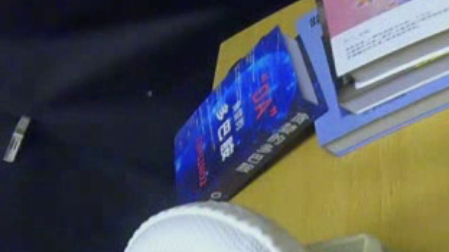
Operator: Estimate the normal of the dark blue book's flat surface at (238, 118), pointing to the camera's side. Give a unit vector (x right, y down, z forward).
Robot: (-0.85, -0.30, -0.43)
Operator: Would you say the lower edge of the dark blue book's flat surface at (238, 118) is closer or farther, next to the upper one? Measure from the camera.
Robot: closer
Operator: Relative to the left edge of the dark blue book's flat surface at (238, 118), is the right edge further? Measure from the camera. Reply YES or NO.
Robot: NO
